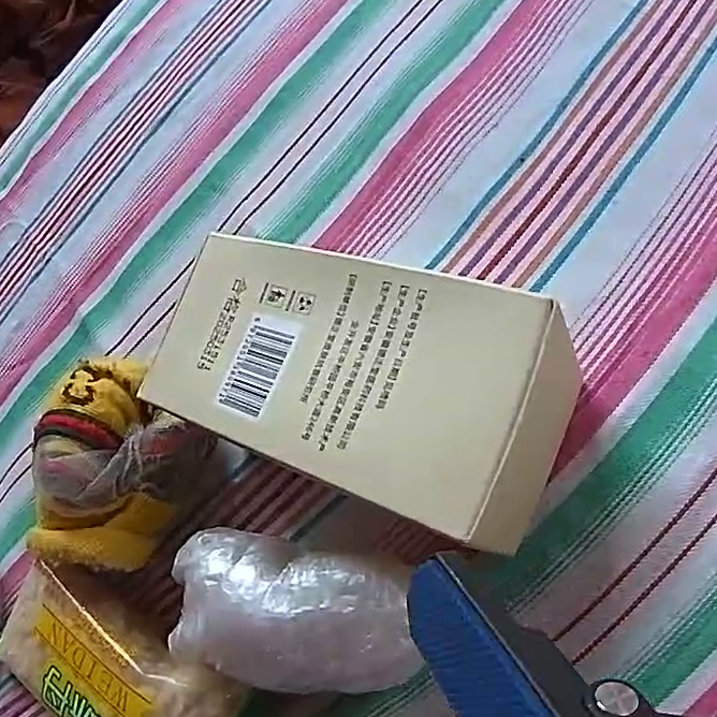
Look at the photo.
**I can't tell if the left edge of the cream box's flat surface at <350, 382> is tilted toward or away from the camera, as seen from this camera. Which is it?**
Away

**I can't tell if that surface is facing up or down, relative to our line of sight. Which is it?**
Up

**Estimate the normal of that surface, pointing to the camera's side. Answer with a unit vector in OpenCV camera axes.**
(-0.41, -0.32, -0.85)

